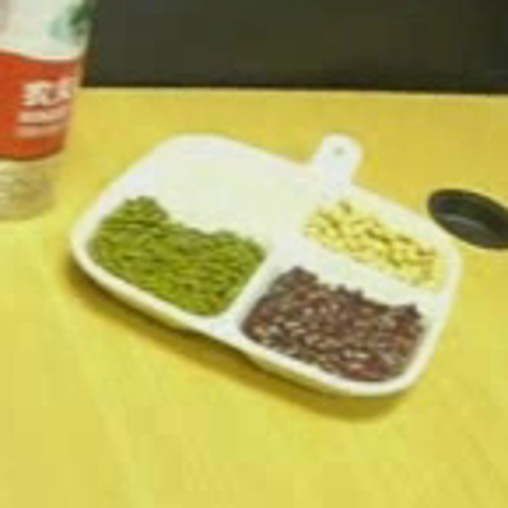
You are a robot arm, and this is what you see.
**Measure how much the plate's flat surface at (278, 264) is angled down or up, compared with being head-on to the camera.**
53 degrees up

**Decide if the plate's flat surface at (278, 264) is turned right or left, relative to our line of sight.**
right

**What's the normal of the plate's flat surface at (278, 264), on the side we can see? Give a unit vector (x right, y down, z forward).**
[0.23, -0.78, -0.58]

